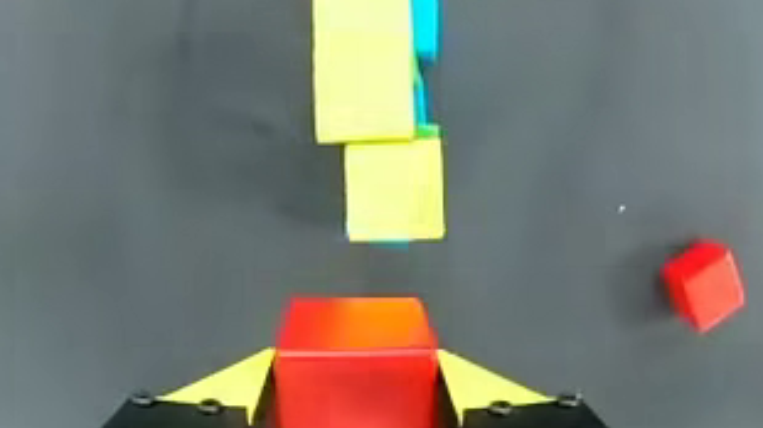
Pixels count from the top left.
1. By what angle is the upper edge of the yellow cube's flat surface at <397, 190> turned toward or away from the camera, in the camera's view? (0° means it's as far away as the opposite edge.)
4 degrees toward.
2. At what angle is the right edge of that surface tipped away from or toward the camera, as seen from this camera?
1 degree toward.
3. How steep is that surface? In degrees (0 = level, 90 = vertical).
4 degrees.
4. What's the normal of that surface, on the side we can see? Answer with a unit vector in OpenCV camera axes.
(-0.06, 0.11, -0.99)
